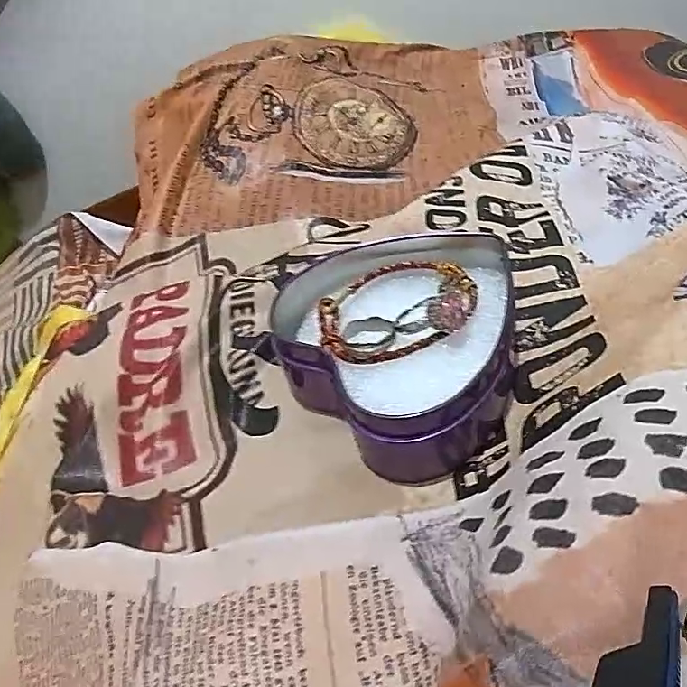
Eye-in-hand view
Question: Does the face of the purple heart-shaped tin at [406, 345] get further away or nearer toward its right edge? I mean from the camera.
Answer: nearer

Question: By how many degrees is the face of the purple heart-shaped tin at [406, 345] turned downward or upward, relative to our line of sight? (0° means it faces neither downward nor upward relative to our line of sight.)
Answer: up by 48°

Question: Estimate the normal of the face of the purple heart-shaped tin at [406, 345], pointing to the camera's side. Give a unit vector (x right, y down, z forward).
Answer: [-0.26, -0.74, -0.62]

